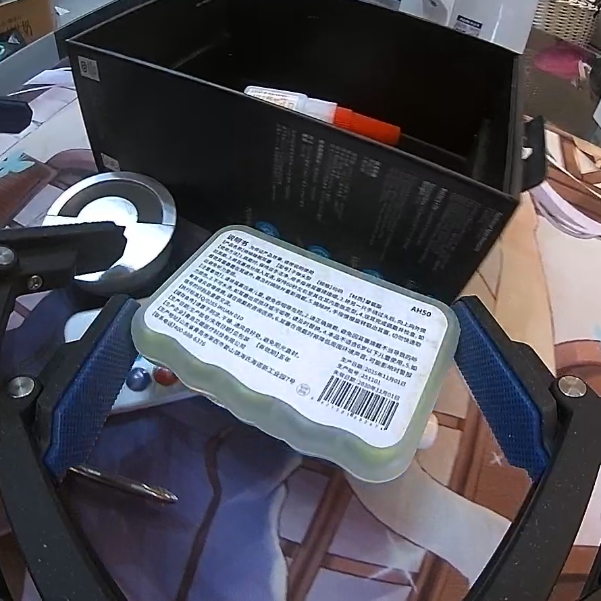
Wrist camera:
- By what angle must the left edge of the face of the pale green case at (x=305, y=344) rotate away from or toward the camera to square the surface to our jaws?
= 0 deg.
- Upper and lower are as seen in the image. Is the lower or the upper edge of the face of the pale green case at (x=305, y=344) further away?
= Upper.
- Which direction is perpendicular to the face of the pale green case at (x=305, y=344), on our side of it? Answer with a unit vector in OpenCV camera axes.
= [0.00, -0.60, -0.80]
